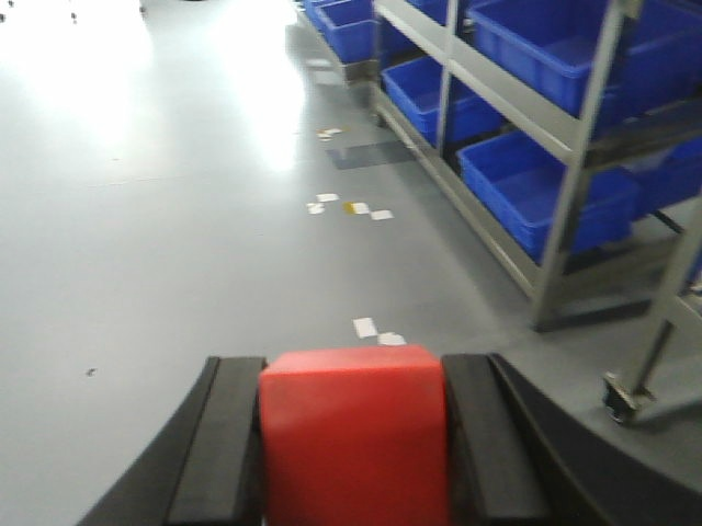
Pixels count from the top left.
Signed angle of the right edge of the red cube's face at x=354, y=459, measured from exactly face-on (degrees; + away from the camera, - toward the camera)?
2

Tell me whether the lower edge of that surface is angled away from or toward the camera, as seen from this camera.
Away

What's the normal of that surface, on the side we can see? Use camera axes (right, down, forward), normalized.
(0.02, 0.22, -0.98)

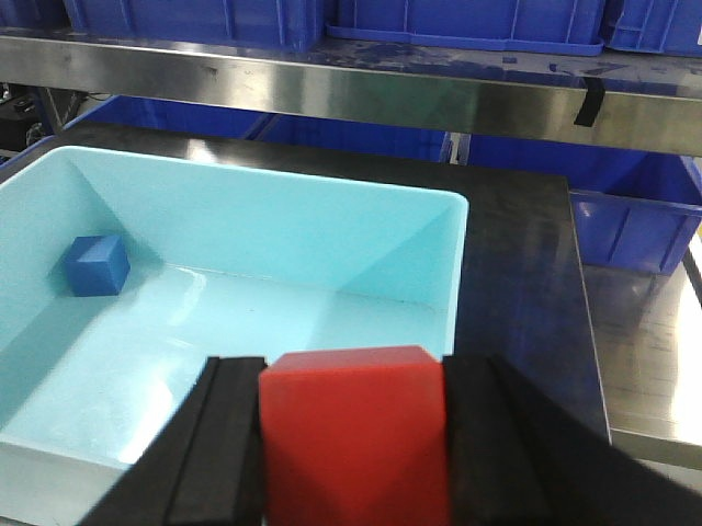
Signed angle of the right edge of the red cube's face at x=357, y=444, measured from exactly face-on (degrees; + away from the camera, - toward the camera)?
5

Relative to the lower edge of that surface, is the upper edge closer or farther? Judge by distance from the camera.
Closer

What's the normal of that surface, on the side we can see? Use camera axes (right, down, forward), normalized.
(0.08, 0.11, -0.99)

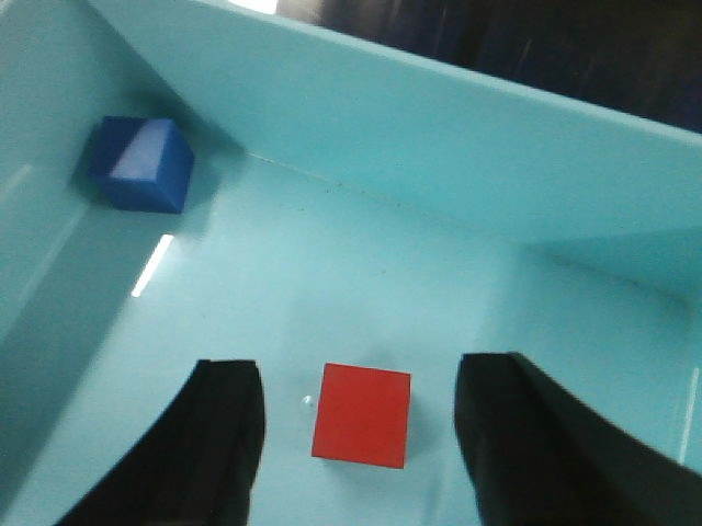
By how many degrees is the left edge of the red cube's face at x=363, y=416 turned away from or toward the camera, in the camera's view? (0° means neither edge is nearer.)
1 degree toward

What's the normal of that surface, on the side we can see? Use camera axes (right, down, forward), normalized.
(0.00, -0.38, -0.93)

